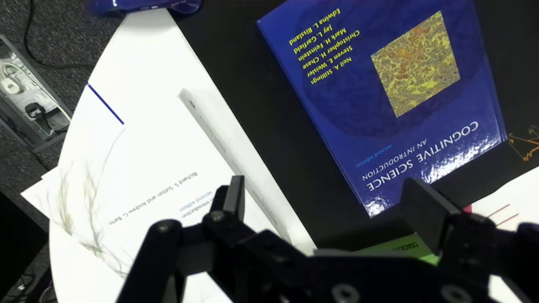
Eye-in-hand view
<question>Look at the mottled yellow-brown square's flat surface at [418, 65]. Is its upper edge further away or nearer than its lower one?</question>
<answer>Nearer</answer>
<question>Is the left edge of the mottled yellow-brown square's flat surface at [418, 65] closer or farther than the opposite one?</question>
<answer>Closer</answer>
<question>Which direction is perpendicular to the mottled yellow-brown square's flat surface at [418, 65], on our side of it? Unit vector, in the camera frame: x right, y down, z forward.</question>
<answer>[0.16, 0.39, -0.91]</answer>
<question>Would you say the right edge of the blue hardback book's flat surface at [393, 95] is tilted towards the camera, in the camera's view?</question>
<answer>No</answer>
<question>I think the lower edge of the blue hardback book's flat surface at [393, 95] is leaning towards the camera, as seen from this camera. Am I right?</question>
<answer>No</answer>
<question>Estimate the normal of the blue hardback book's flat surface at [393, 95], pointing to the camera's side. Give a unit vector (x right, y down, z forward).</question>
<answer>[0.15, 0.39, -0.91]</answer>
